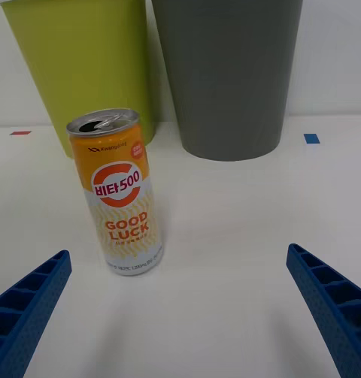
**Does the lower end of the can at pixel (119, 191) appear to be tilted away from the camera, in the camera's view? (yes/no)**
yes

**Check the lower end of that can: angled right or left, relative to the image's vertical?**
right

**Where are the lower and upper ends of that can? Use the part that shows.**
(138, 273) and (101, 110)

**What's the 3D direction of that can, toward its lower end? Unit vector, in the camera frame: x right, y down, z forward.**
[0.08, 0.83, 0.55]

